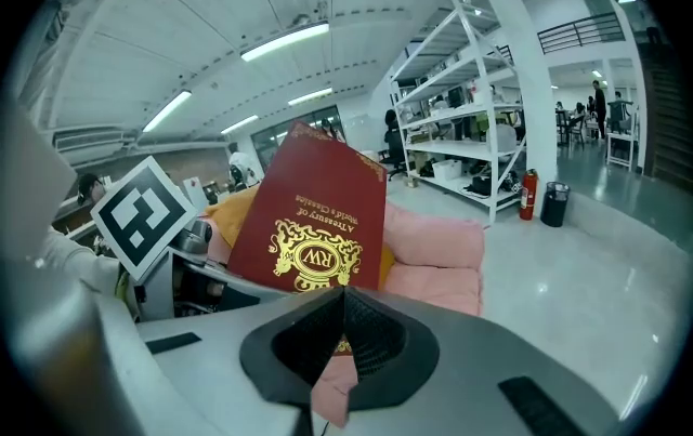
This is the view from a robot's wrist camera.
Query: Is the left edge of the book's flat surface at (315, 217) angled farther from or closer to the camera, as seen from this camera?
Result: closer
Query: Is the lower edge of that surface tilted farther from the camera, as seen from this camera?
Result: no
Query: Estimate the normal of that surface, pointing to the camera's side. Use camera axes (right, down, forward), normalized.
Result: (0.48, -0.22, -0.85)
